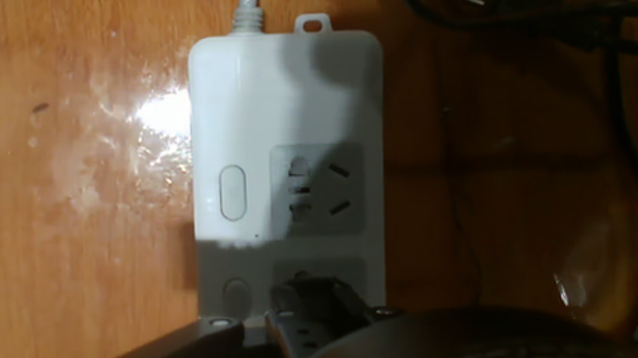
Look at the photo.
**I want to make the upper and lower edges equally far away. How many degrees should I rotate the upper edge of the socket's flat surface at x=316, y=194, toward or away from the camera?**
Turn it 9 degrees away from the camera.

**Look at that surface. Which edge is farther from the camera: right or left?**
Right.

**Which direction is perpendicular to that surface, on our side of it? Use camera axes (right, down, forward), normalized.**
x=0.15, y=0.13, z=-0.98

